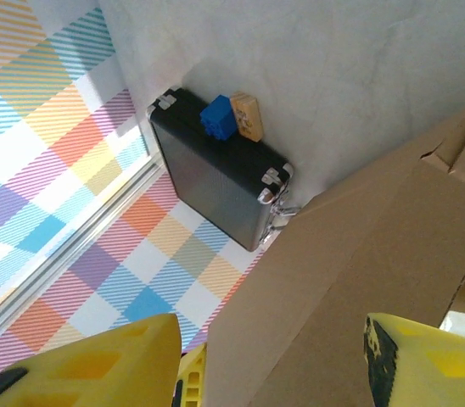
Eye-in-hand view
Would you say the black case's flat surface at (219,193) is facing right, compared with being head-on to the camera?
no

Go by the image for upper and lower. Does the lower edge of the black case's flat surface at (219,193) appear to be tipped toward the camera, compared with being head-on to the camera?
no

